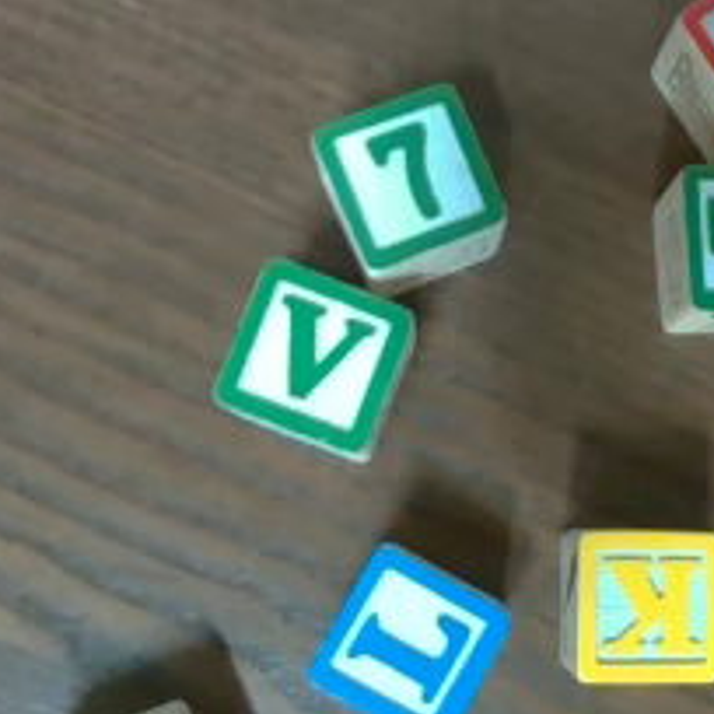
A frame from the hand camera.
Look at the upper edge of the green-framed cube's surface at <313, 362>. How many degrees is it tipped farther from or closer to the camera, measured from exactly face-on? Farther by 7 deg.
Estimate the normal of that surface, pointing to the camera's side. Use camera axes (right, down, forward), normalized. [-0.05, -0.13, -0.99]
